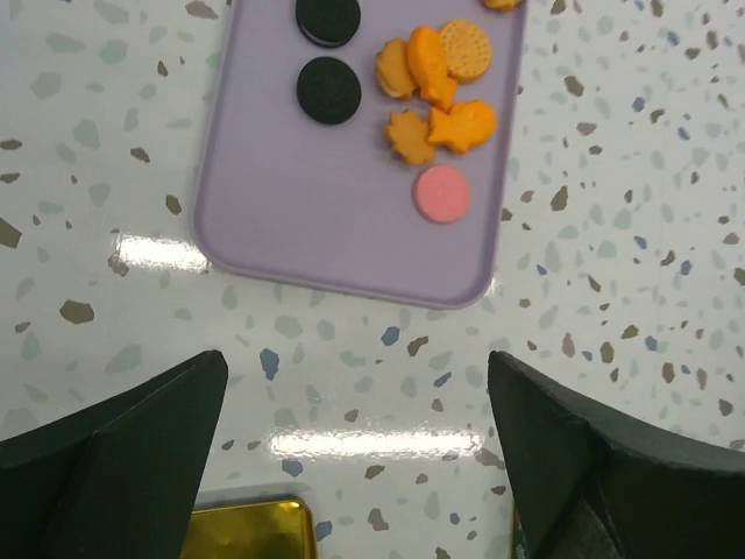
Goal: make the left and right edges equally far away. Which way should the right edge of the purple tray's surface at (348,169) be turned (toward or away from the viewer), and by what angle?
Turn it 13° toward the viewer
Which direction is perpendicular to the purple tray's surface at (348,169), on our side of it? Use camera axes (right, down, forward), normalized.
(0.26, -0.04, -0.97)
